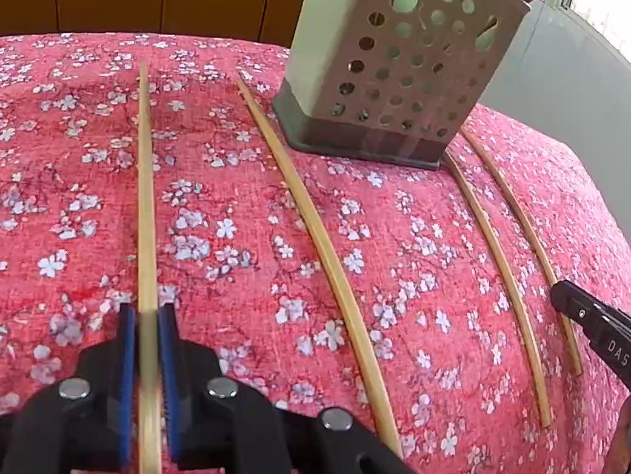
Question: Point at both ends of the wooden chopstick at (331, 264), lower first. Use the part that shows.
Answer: (393, 459) and (236, 78)

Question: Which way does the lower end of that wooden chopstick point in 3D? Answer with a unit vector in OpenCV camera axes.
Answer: [0.37, 0.79, -0.49]

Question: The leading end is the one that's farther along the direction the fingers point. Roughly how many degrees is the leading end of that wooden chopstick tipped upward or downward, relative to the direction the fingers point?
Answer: 36 deg upward

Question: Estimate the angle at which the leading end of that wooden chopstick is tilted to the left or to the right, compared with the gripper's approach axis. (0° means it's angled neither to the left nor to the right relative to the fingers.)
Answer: 7 deg to the left

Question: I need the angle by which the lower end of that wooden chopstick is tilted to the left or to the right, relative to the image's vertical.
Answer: 22 deg to the right

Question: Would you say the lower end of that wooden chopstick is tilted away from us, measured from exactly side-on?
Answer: no

